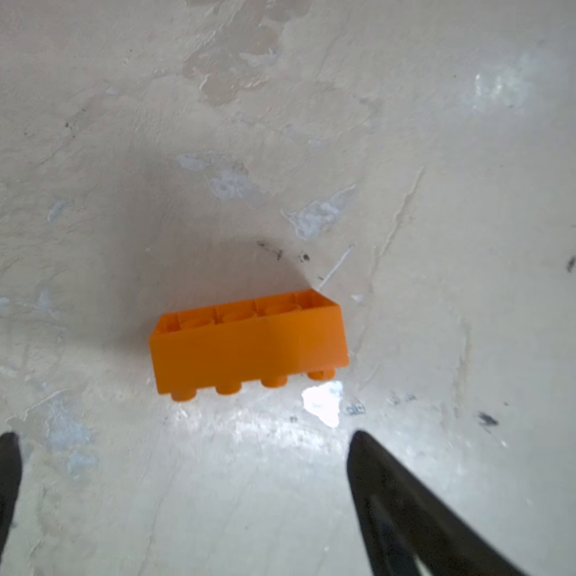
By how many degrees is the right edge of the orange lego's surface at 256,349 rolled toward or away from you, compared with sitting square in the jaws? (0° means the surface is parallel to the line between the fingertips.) 5 deg toward
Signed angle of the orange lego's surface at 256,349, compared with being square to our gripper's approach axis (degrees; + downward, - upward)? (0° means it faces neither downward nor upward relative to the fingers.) -29
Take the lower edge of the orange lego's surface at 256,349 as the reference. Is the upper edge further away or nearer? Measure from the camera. nearer
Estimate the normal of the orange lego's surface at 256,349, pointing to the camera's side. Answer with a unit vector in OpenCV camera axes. x=0.19, y=0.08, z=-0.98
